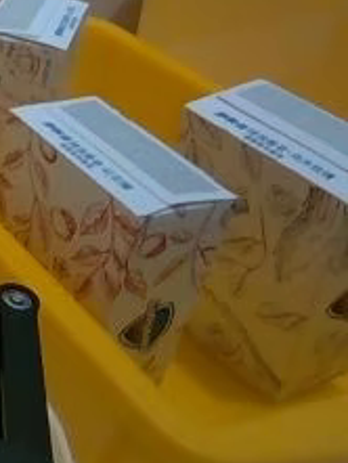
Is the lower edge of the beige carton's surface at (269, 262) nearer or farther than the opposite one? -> farther
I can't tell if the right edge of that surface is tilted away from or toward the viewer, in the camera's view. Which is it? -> toward
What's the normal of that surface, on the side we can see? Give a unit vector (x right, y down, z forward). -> [-0.71, 0.36, -0.60]
